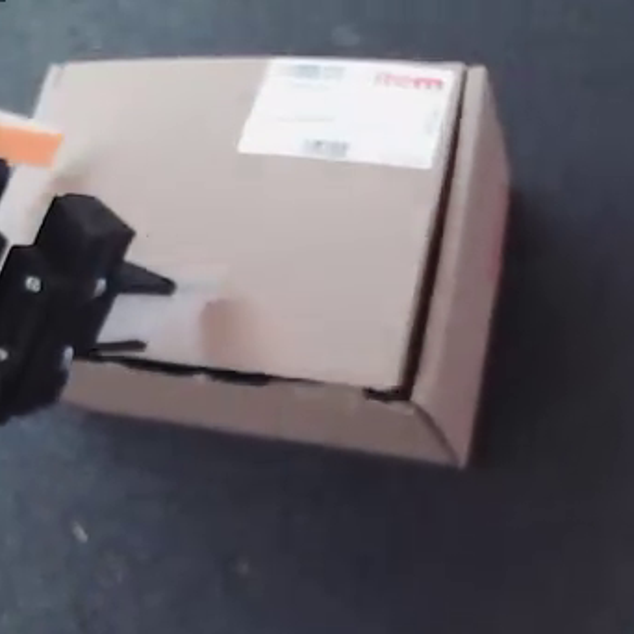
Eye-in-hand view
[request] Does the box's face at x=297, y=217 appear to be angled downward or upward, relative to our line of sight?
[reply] up
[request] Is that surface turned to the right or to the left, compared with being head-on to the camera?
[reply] left
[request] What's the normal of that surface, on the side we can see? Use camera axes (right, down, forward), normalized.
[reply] (-0.26, -0.36, -0.89)
